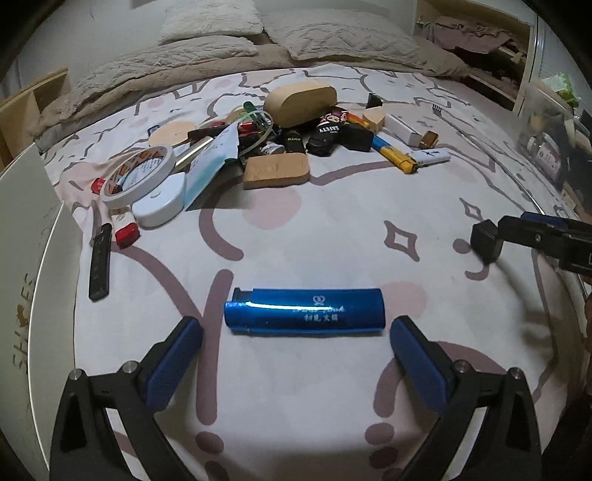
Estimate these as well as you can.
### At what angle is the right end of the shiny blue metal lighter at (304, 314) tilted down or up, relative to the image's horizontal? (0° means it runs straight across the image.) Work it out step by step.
Ends: right (385, 312); left (223, 310)
Result: down by 1 degree

